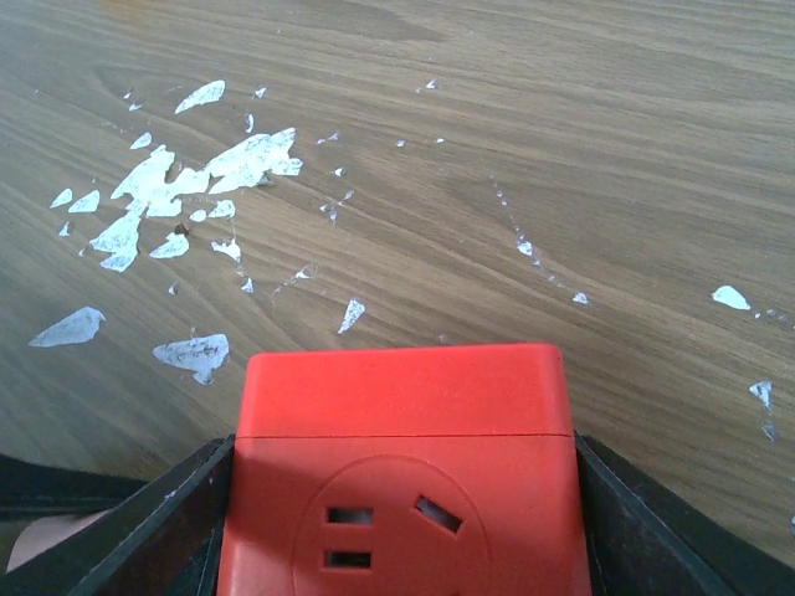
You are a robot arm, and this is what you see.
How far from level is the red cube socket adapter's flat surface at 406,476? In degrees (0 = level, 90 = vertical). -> 8°.
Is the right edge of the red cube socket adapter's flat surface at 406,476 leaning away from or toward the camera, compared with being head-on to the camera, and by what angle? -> Toward the camera by 7°.
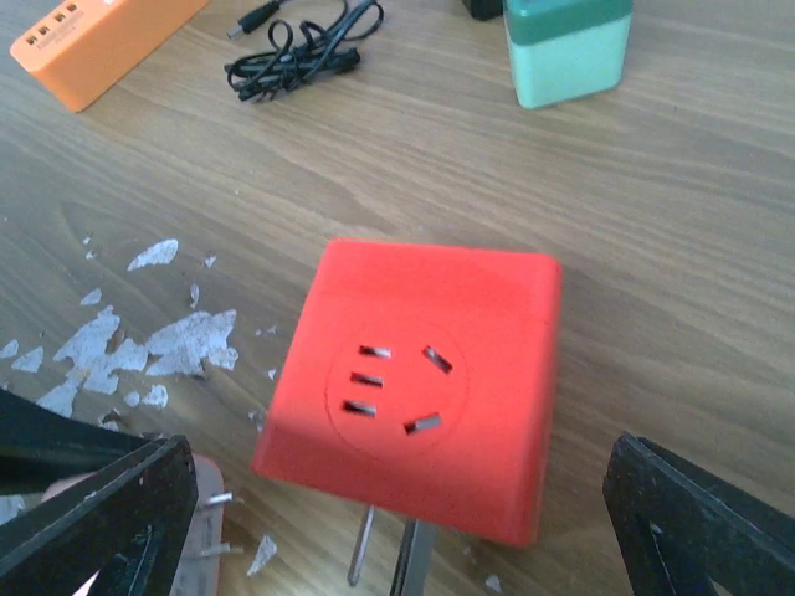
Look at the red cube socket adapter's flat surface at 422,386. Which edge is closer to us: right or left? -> The right edge.
